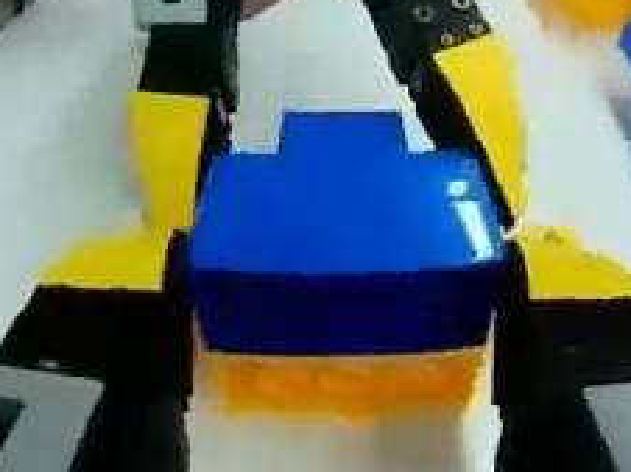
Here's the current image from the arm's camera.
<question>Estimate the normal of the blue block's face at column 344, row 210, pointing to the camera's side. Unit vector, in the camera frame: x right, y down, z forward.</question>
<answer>x=-0.03, y=-0.70, z=-0.71</answer>
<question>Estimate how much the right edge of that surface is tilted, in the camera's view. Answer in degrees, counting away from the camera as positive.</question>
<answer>0</answer>
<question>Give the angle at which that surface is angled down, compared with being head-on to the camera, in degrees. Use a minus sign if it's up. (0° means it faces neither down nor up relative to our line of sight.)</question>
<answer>-47</answer>
